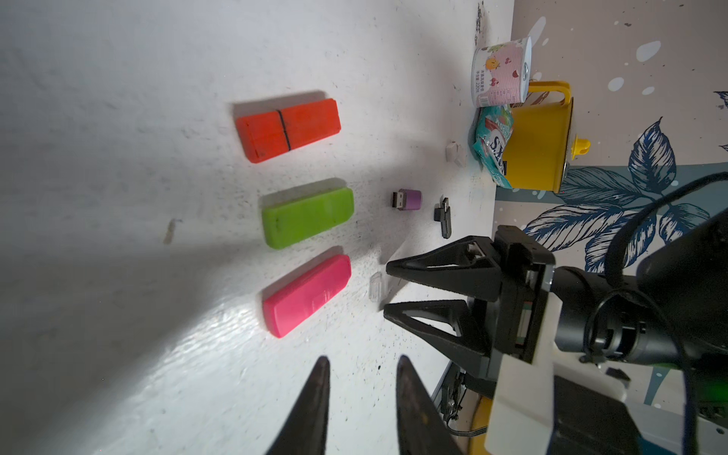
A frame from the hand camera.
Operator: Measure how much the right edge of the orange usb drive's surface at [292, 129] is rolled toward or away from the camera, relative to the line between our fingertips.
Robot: away by 55°
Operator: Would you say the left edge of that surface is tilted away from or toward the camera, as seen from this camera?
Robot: toward
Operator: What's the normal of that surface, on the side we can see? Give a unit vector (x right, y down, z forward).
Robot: (0.82, 0.15, -0.55)
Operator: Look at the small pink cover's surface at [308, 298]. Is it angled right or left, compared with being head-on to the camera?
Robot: right
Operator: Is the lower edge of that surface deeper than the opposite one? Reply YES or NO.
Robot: YES
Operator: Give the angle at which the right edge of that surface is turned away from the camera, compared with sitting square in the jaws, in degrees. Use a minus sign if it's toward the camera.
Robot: 53
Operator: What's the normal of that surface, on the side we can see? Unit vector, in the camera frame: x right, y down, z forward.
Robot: (0.80, 0.10, -0.59)
